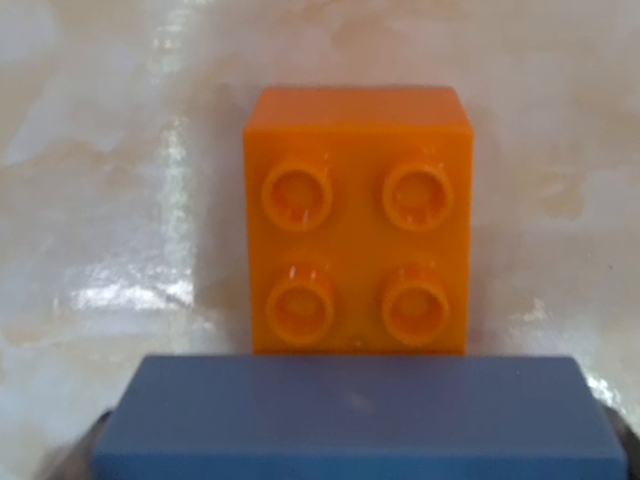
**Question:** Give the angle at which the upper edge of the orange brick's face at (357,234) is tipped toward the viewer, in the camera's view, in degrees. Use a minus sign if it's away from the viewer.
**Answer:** 22

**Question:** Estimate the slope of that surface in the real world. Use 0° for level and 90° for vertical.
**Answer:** 3°

